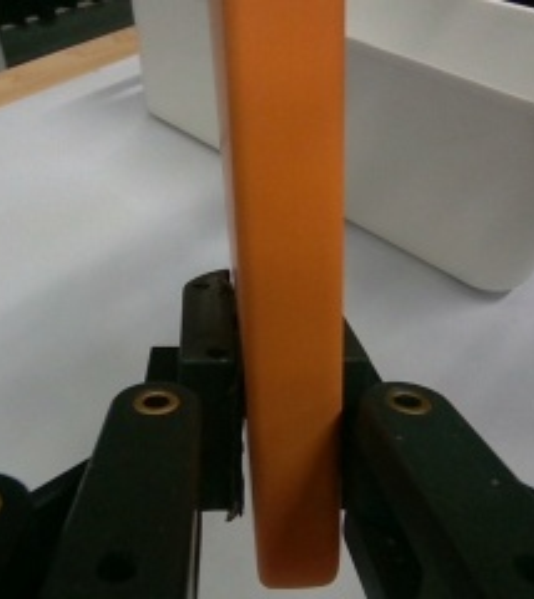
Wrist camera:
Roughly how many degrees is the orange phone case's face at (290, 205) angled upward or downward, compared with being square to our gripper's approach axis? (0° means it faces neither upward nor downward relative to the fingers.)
2° down
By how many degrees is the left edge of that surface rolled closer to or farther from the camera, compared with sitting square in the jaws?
1° farther
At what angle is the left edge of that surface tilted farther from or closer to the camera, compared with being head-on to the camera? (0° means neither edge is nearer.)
8° closer
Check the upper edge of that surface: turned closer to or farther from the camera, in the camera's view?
Closer
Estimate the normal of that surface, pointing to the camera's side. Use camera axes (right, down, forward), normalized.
x=0.09, y=0.34, z=-0.94
